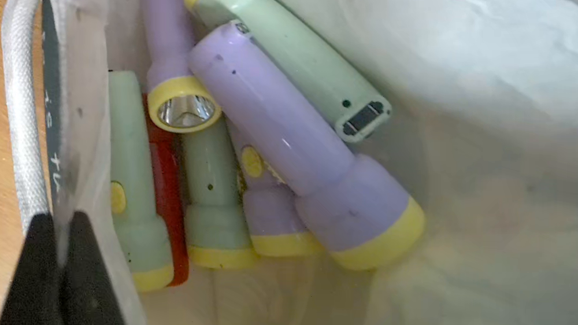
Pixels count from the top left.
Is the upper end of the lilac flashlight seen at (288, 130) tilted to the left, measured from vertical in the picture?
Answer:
Yes.
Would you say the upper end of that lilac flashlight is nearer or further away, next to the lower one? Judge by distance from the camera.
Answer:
Nearer.
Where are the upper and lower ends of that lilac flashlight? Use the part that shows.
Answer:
(208, 35) and (396, 259)
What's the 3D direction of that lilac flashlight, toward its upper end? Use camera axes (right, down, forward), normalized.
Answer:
[-0.59, -0.78, -0.20]
